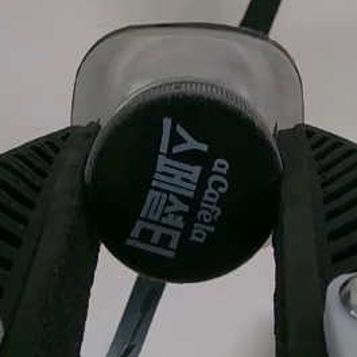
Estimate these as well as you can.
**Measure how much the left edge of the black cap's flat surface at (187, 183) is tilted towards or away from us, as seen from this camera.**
Away by 4 deg

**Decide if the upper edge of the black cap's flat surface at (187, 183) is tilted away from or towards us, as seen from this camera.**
Towards

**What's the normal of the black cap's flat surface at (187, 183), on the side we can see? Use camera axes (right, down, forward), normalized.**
x=-0.08, y=0.35, z=-0.93

